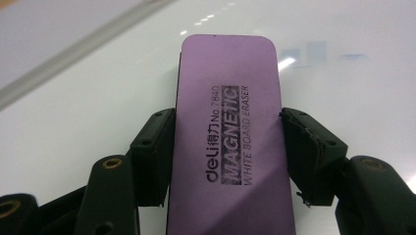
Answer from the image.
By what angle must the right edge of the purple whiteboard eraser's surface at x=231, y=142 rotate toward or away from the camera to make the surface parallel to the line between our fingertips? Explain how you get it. Normal (right, down, forward): x=0.01, y=-0.37, z=-0.93
Line between the fingertips: x=1.00, y=0.00, z=0.00
Result: Turn it 1° toward the camera.
